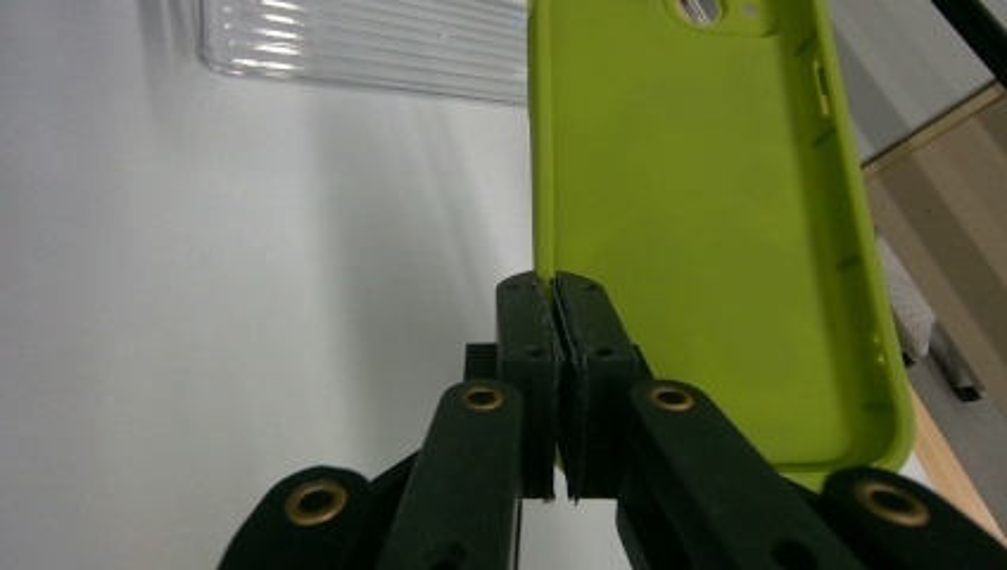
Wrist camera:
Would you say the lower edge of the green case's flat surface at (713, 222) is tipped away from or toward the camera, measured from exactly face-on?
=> toward
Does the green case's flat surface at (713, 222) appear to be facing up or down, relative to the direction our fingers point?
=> up
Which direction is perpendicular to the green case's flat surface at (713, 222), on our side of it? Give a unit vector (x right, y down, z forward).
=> [0.05, -0.26, -0.97]
